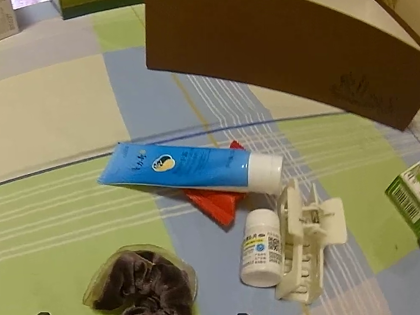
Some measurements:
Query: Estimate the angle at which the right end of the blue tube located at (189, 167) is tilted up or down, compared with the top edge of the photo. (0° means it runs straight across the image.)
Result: down by 4°
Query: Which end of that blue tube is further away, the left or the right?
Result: left
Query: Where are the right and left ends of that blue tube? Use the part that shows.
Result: (280, 175) and (97, 163)
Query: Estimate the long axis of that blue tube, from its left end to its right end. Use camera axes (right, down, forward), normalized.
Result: (0.92, 0.04, -0.40)
